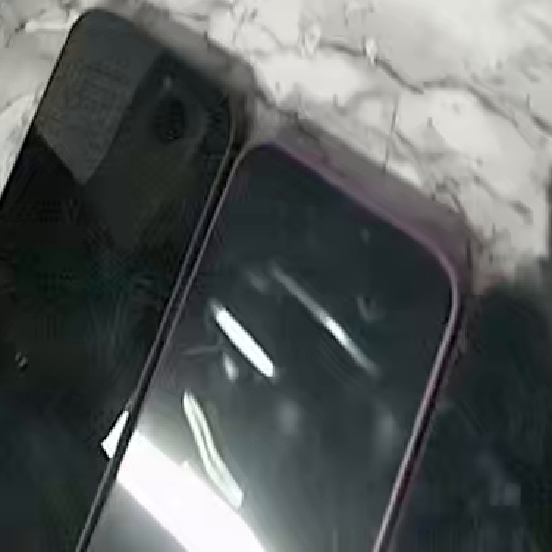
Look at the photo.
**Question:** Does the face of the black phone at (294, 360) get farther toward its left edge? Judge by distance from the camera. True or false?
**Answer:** true

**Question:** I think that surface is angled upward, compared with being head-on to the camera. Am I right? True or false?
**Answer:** false

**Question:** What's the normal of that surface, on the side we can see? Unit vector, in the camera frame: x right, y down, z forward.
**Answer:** [-0.45, 0.08, -0.89]

